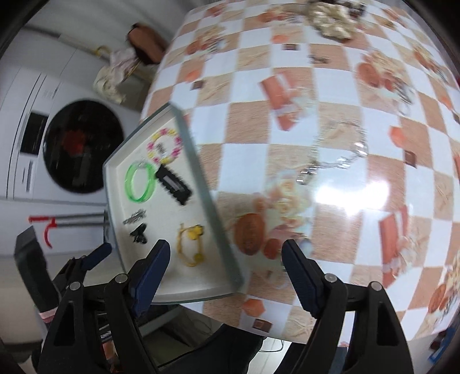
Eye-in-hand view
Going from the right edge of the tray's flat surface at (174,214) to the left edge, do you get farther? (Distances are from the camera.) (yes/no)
yes
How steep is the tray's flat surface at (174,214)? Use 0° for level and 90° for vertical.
1°
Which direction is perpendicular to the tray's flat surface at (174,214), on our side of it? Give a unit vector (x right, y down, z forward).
x=-0.38, y=-0.09, z=-0.92
